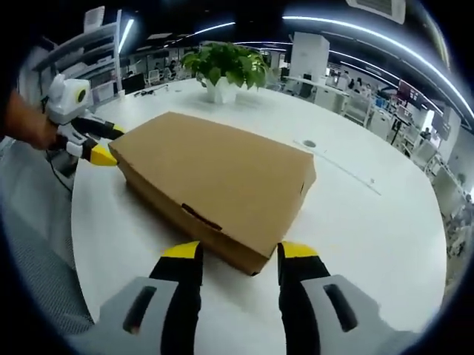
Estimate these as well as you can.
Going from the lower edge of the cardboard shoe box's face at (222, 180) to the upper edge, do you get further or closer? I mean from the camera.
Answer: Further.
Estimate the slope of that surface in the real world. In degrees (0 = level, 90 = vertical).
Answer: 2°.
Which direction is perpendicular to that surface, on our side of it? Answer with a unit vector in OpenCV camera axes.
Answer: [0.01, -0.73, -0.68]
